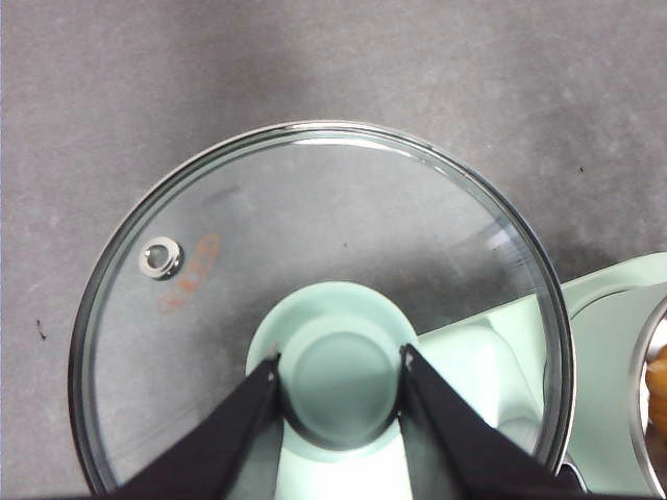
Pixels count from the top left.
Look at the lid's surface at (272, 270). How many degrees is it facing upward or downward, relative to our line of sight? 9 degrees up
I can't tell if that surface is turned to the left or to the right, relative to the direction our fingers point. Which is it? right
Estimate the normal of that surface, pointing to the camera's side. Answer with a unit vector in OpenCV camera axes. (0.12, -0.19, -0.97)
